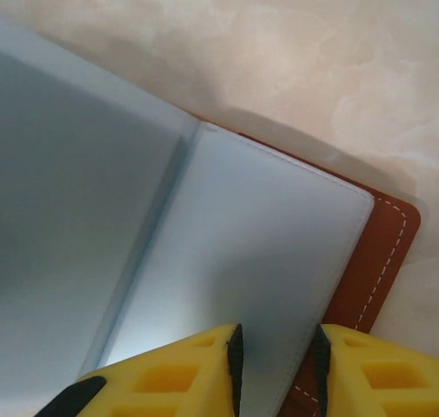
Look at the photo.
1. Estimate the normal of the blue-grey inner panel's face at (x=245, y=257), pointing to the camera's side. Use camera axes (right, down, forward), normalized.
(-0.34, -0.02, -0.94)
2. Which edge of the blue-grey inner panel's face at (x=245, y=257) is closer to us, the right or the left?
right
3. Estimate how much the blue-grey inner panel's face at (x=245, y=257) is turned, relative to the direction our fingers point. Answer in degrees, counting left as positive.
12
